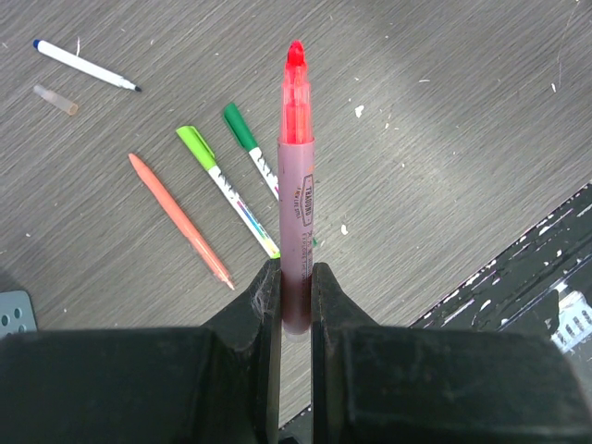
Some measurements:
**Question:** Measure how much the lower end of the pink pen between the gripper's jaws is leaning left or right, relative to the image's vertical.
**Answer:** 0°

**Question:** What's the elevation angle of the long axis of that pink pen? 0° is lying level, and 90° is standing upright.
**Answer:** 22°

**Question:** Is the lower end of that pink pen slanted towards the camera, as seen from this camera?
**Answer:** no

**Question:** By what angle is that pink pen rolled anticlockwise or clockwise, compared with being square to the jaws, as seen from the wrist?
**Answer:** 1° anticlockwise

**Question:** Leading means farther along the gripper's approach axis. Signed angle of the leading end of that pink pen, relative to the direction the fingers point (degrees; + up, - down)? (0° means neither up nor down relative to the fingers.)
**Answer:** 68

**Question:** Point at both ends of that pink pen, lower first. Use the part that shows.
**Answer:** <296, 334> and <295, 41>

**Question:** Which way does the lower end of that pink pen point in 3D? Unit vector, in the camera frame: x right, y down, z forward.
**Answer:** x=0.00, y=0.88, z=0.48

